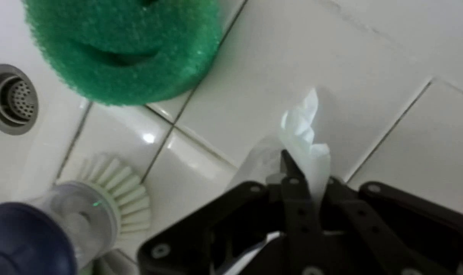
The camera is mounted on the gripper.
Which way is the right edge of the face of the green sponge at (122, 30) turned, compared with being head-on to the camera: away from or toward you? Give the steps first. Normal (right, down, forward): [-0.15, 0.21, -0.97]
Result: toward me
